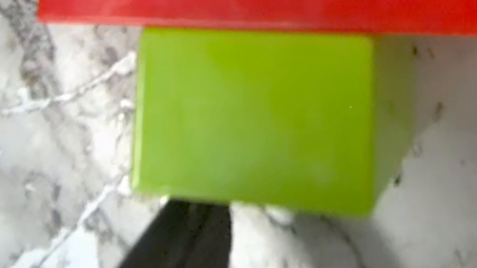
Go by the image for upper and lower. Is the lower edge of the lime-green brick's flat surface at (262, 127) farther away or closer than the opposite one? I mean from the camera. Farther away.
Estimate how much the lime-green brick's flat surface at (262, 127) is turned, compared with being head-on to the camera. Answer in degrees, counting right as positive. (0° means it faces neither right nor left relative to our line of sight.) -21
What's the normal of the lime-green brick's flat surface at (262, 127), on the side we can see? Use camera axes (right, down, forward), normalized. (-0.37, 0.27, -0.89)
